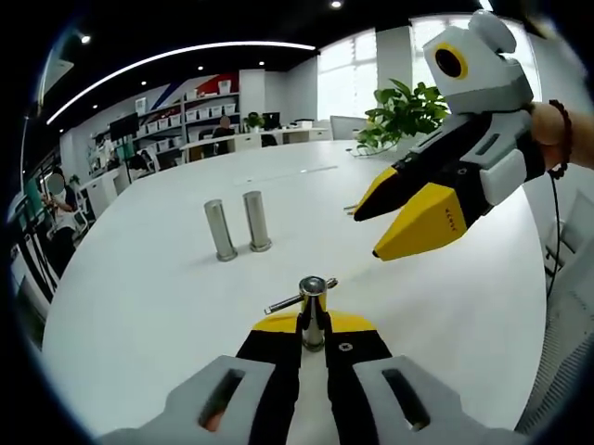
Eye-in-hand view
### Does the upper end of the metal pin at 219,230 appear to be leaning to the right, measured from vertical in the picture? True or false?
False

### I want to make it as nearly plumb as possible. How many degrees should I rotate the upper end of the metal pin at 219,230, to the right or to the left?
Turn it to the right by 1°

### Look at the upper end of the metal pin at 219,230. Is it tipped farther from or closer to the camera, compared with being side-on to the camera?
Closer to the camera

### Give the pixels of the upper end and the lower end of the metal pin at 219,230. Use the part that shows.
211,200 and 228,260

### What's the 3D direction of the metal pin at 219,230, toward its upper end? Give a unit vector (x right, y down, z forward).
(-0.07, -0.88, -0.47)

